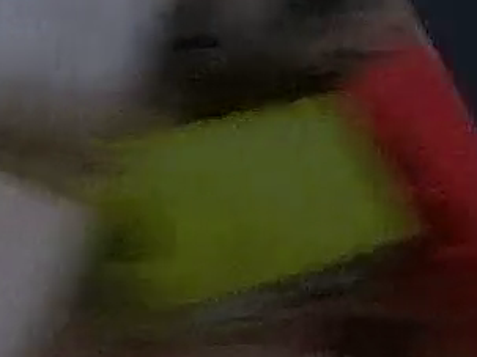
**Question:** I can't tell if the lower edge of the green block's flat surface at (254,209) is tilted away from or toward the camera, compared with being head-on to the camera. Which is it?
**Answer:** toward

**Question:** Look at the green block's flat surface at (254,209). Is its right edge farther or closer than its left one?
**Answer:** farther

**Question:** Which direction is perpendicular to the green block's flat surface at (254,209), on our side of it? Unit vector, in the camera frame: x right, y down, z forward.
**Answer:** (0.18, -0.41, -0.89)

